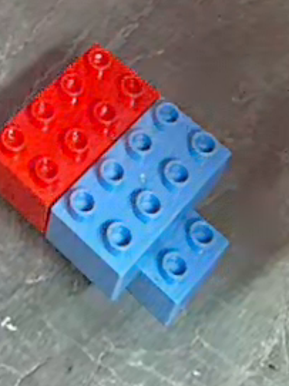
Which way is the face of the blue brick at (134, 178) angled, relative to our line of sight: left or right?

right

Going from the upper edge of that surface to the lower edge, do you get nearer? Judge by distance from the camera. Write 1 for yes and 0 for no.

1

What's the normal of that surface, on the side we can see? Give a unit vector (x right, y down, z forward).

[0.18, -0.48, -0.86]

